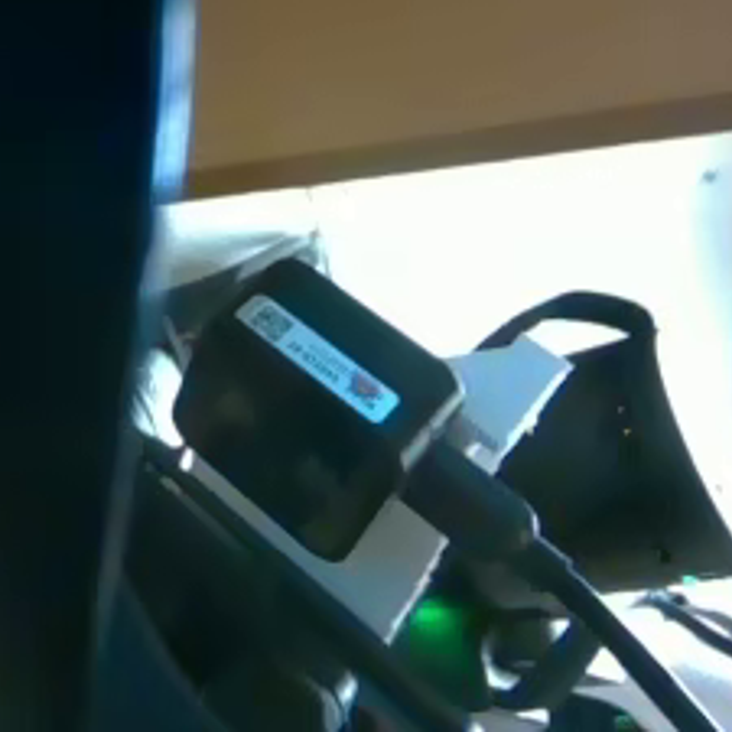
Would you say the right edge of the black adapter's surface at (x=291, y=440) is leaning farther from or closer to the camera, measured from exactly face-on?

closer to the camera

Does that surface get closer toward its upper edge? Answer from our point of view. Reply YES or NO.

YES

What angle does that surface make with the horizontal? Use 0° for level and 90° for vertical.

57 degrees

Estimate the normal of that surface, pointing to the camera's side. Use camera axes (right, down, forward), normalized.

x=-0.50, y=0.43, z=-0.76

